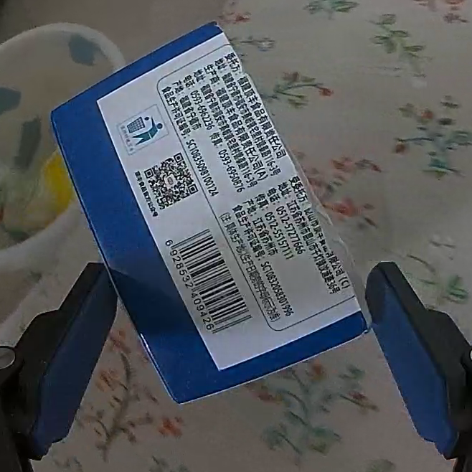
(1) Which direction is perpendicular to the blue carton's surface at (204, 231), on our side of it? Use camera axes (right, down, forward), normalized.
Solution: x=-0.18, y=0.04, z=-0.98
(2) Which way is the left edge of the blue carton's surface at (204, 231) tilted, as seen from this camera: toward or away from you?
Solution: away
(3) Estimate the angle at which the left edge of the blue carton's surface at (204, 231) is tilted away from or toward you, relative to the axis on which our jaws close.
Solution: away by 9 degrees
